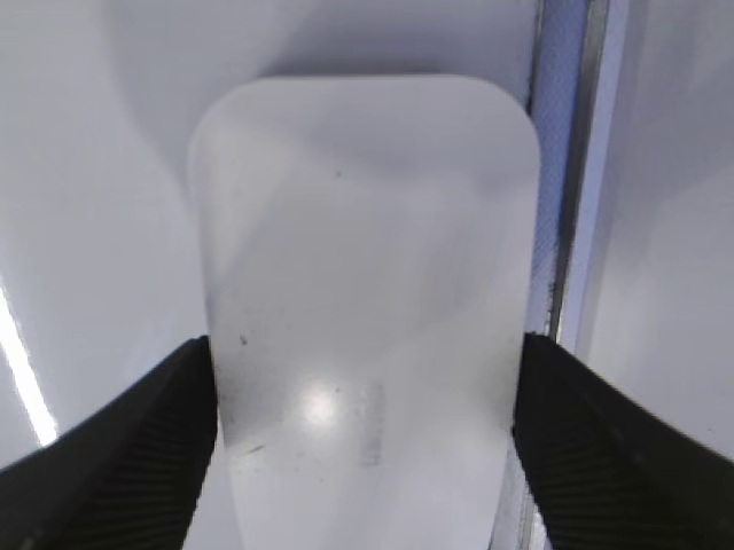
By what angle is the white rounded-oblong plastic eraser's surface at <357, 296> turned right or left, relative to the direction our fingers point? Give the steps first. Normal (right, down, forward): x=0.04, y=0.36, z=-0.93
Fingers: x=-0.02, y=-0.45, z=0.89
Result: 1° right.
